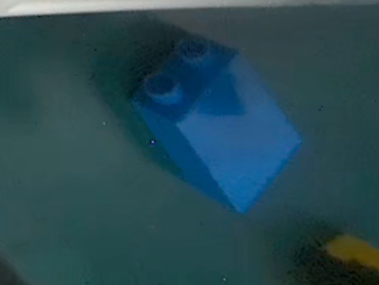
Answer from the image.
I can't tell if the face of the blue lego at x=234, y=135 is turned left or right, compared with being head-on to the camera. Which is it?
Right.
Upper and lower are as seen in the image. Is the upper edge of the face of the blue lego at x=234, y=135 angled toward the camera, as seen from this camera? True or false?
True.
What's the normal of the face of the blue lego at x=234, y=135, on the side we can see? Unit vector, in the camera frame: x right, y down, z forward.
(0.74, 0.32, -0.59)
